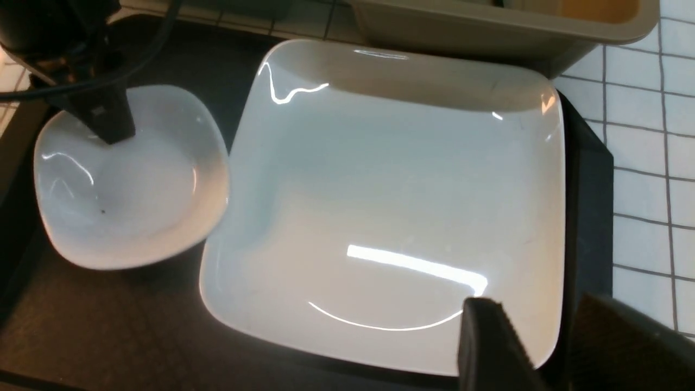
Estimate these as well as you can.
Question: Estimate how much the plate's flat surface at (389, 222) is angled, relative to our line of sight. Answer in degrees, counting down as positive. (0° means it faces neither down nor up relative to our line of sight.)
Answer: -20

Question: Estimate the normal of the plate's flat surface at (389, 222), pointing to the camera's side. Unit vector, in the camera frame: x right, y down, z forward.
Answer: (0.00, -0.39, -0.92)

